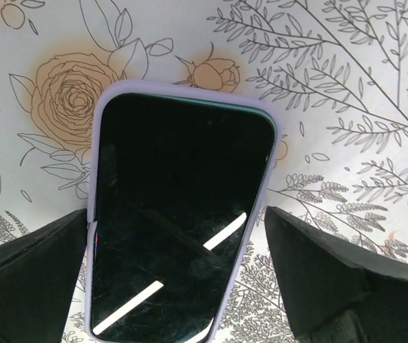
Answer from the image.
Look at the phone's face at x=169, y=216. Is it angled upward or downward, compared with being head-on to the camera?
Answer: Downward.
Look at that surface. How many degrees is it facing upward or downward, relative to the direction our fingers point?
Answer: Upward by 24°.
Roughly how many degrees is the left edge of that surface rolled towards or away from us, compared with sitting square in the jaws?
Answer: Towards us by 4°.
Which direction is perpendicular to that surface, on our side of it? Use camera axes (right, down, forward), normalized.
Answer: [0.14, 0.43, -0.89]
